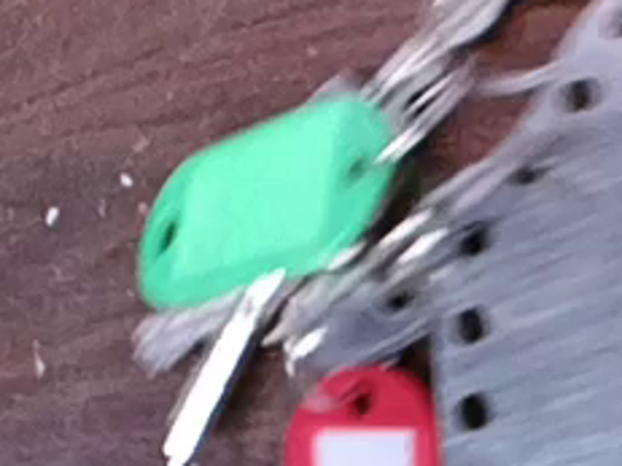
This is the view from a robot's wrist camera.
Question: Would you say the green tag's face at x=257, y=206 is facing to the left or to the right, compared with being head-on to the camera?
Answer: left

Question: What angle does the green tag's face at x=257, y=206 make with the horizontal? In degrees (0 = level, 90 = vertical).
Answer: 4 deg

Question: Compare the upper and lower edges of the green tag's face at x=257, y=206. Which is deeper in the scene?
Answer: upper

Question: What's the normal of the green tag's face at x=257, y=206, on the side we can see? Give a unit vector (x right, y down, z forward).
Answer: (-0.70, -0.23, -0.68)

